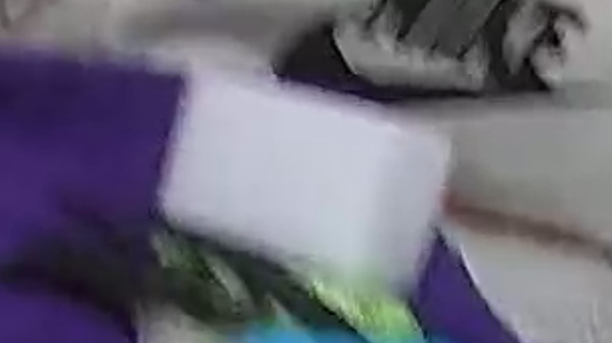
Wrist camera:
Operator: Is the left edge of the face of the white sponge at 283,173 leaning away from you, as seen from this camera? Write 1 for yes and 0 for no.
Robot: 1
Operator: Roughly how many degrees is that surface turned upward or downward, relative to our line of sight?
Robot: 12° up
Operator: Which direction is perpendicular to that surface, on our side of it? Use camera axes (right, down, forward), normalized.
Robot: x=-0.53, y=-0.18, z=-0.83
